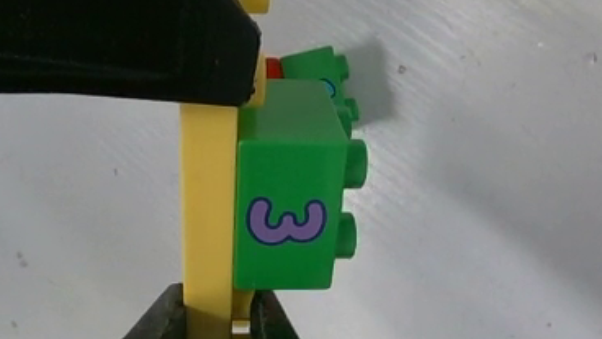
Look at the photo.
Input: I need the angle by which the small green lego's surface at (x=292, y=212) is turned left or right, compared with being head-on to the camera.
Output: 3° right
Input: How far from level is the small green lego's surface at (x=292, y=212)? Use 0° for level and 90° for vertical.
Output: 27°
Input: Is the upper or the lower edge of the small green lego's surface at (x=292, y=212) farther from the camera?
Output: lower
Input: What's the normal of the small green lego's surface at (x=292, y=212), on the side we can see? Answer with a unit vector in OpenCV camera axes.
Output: [0.06, 0.37, -0.93]
